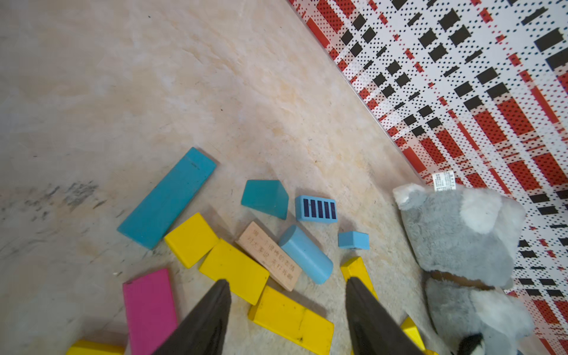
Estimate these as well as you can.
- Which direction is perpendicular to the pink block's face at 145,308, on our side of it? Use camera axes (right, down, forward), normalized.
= x=0.50, y=-0.37, z=-0.78
